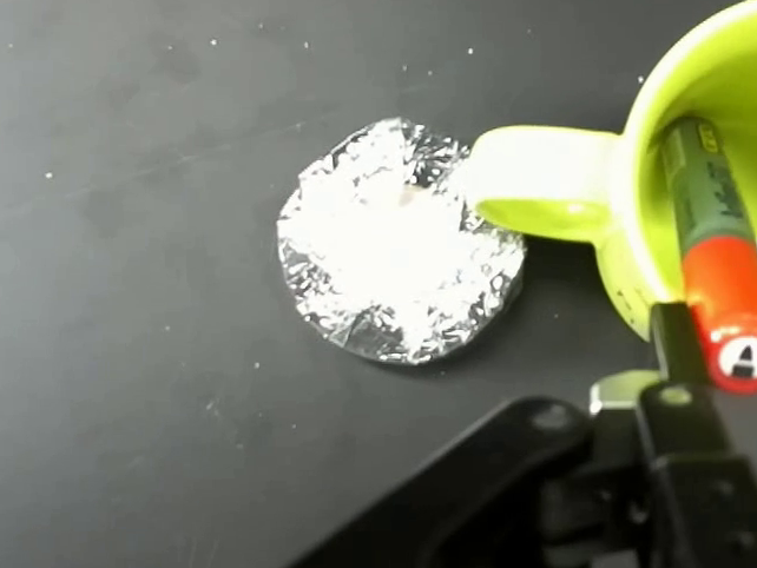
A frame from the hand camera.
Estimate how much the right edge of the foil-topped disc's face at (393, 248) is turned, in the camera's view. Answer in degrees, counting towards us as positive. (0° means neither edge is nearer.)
8
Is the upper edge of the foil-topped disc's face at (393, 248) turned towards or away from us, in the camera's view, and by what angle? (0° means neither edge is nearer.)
6° away.
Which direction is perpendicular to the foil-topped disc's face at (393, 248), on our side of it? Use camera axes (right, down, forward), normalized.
[-0.15, -0.06, -0.99]
